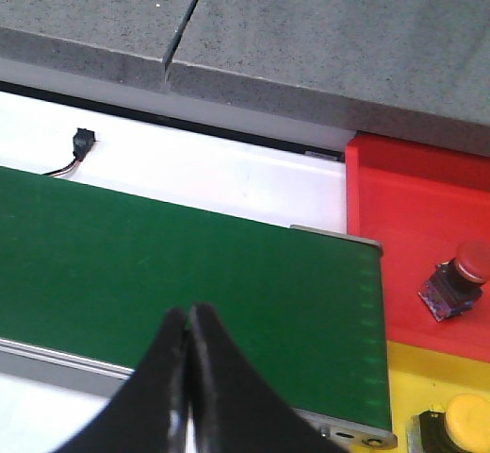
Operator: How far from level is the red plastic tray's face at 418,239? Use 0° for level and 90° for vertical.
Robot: 4 deg
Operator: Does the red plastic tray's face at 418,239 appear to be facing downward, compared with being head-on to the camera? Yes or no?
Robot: no
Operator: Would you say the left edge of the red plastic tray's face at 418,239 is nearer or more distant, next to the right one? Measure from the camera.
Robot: nearer
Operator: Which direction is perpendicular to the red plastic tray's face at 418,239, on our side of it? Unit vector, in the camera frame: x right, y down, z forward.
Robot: (0.18, -0.61, -0.77)
